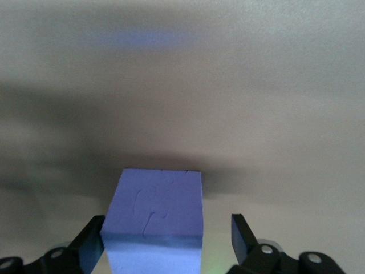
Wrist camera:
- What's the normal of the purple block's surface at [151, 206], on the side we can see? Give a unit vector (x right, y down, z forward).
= [0.02, -0.86, -0.51]
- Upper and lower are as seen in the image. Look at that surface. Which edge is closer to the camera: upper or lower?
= lower
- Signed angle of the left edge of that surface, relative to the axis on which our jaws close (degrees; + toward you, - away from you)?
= 2
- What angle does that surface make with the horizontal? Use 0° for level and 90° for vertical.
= 89 degrees
